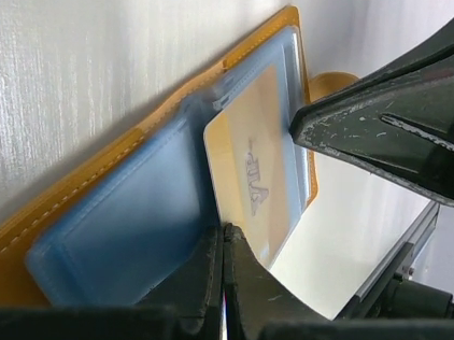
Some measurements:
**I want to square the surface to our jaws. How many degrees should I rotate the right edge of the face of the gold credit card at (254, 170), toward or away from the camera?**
turn it 58° toward the camera

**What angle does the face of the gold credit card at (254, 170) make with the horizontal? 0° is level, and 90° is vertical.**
5°

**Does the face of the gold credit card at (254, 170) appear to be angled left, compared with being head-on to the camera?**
no

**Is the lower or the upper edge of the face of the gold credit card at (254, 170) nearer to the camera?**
the upper edge

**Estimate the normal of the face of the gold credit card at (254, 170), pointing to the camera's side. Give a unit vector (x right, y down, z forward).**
x=0.85, y=0.15, z=-0.51

